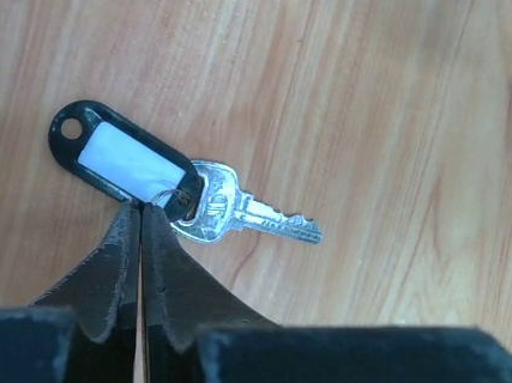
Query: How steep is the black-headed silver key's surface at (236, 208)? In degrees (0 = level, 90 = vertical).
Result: 2°
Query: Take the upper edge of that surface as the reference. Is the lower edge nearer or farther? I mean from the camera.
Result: Farther
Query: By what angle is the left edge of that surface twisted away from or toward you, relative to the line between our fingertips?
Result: Toward me by 13°
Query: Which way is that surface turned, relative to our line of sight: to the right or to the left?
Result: To the right
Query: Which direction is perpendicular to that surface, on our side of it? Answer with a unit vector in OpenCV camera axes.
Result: [0.44, 0.12, -0.89]
